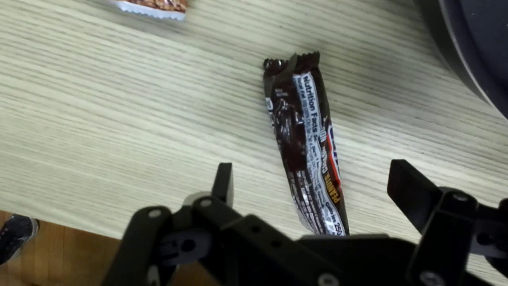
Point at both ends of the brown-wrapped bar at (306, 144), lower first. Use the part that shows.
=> (327, 238) and (286, 53)
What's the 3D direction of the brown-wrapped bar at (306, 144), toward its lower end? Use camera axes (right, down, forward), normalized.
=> [0.26, 0.91, 0.33]
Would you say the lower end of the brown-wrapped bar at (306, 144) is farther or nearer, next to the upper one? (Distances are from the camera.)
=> Farther.
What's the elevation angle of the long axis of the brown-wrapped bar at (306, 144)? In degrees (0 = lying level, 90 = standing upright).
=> 3°.
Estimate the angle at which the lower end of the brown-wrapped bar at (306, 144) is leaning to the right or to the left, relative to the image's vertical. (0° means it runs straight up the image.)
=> 12° to the right.
